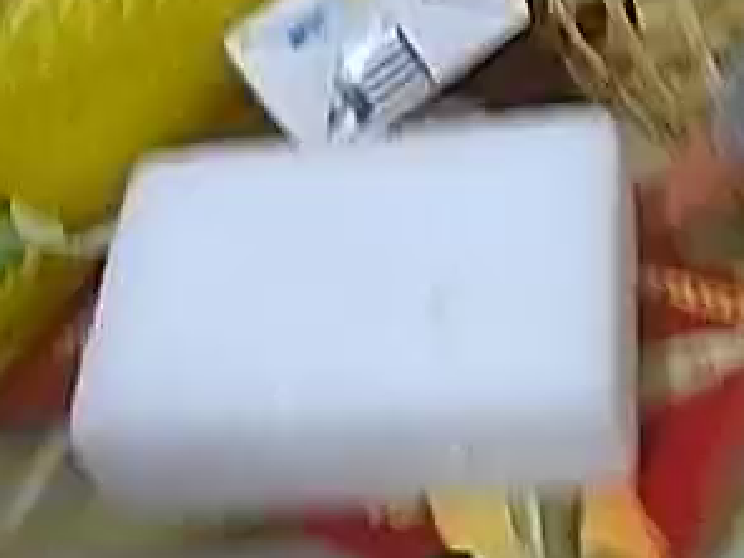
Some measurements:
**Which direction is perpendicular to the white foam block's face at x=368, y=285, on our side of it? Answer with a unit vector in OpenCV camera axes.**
(-0.27, -0.58, -0.76)

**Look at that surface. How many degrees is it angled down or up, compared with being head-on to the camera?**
Up by 37 degrees

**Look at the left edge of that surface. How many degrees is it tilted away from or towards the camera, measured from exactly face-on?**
Away from the camera by 20 degrees

